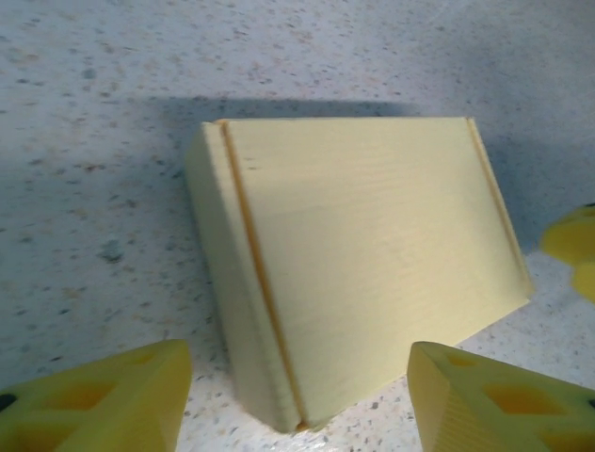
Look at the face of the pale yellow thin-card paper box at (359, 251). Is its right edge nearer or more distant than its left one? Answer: more distant
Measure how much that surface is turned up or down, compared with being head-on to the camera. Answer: up by 13 deg
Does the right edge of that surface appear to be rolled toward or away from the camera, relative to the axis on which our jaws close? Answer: away from the camera
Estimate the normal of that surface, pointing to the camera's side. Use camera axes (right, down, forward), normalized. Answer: (0.49, -0.24, -0.84)
